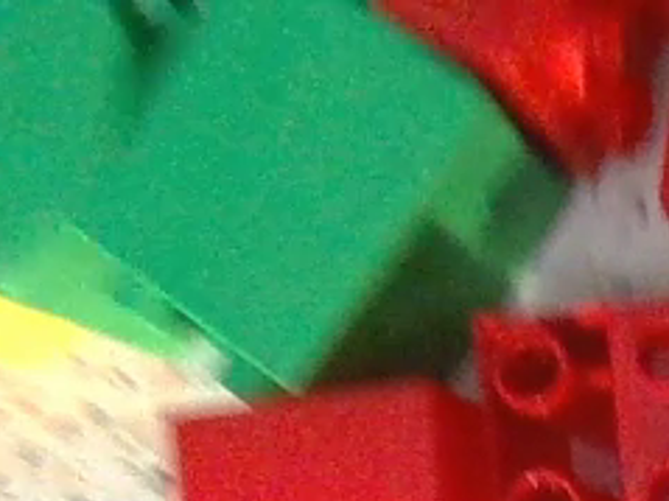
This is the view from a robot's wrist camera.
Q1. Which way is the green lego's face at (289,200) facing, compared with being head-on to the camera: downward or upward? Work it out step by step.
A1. Normal (right, down, forward): x=-0.46, y=-0.27, z=-0.85
Result: Upward.

